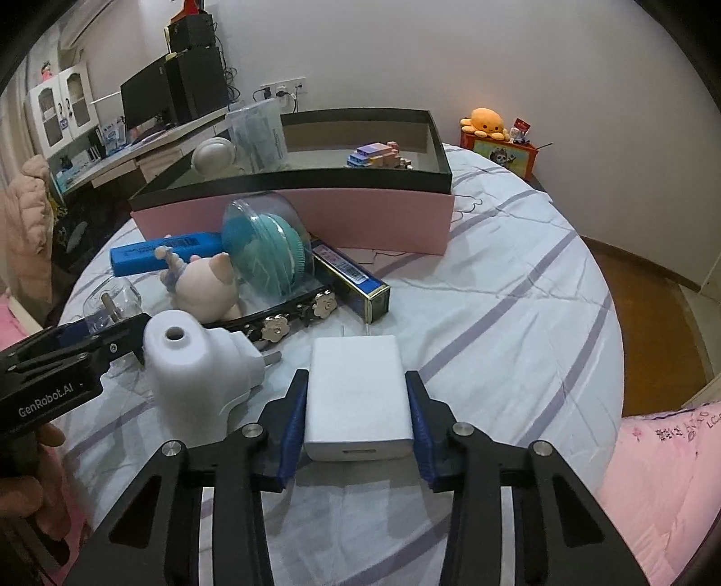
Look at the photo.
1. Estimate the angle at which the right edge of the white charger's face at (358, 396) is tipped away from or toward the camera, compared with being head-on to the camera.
Toward the camera by 2°
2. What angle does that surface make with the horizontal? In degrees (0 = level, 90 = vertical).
7°
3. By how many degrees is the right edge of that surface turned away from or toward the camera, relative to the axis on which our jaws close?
Toward the camera by 3°
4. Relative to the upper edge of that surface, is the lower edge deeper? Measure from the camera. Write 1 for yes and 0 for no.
0
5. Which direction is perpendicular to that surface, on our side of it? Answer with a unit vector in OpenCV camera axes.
[-0.03, -0.76, -0.65]
